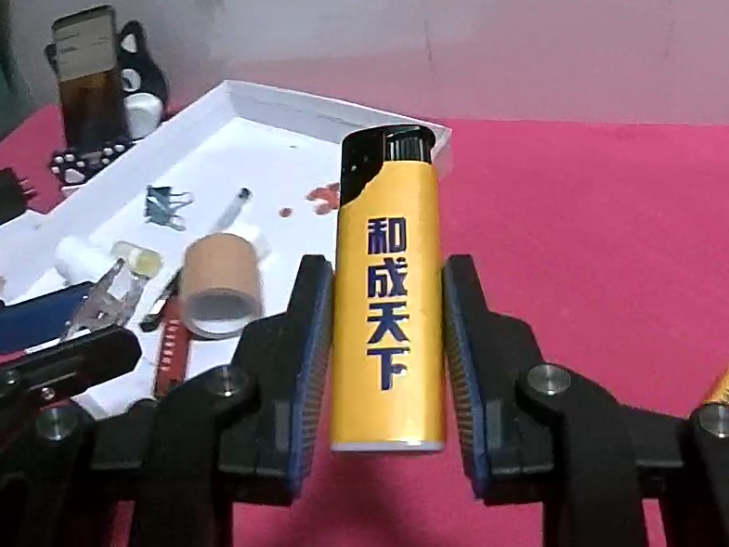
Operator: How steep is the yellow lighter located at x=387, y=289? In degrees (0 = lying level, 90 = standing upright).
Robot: 11 degrees
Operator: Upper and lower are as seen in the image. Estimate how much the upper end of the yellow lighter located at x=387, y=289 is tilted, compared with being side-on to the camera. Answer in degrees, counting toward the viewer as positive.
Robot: -31
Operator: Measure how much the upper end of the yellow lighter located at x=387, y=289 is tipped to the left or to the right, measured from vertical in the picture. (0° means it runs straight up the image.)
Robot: to the right by 2 degrees
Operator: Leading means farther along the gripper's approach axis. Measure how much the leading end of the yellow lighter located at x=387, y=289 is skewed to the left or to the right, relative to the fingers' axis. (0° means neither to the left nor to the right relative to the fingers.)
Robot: to the right by 2 degrees
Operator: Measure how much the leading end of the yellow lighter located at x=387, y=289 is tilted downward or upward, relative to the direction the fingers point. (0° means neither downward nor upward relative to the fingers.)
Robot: upward by 30 degrees
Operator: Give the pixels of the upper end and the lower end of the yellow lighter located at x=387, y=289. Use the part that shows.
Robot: x=391, y=124 and x=383, y=452
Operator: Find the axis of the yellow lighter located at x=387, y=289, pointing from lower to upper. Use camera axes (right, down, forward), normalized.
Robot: (0.05, -0.87, 0.50)
